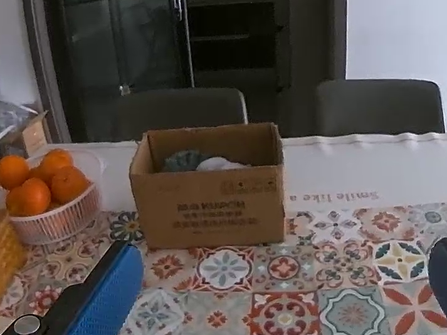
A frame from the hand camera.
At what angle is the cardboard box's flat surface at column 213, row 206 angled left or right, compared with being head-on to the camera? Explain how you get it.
Normal (right, down, forward): x=-0.04, y=0.53, z=-0.85
Result: left by 4 deg
